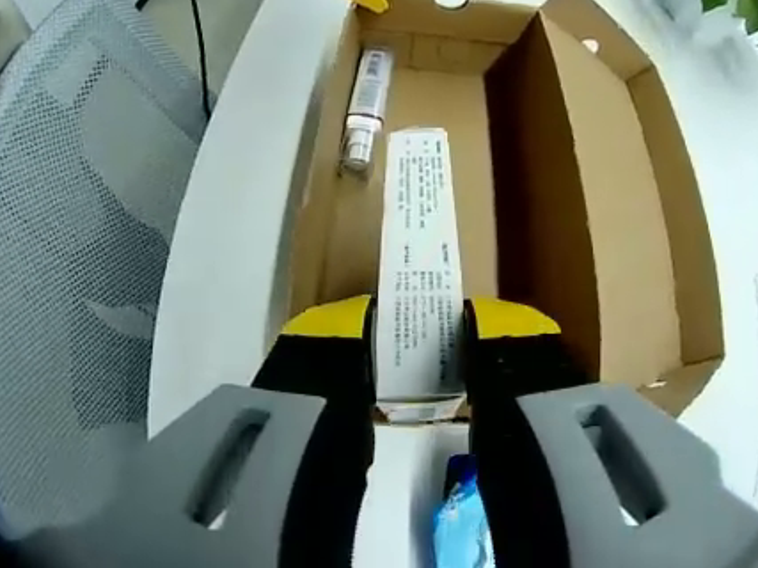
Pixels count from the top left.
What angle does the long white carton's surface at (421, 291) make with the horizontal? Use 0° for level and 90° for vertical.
12°
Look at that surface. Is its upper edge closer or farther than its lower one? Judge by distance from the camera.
Farther
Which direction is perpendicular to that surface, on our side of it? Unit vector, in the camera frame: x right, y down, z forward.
[-0.10, -0.34, -0.93]
